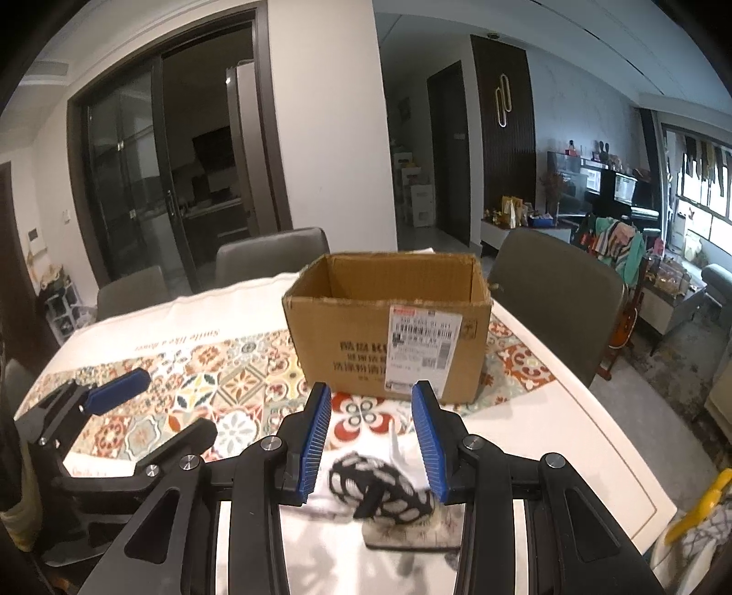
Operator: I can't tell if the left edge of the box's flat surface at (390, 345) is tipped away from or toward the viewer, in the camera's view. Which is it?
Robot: away
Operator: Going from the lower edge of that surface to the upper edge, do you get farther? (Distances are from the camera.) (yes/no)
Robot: no
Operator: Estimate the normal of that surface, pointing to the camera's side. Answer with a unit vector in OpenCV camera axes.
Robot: x=-0.24, y=0.49, z=-0.84
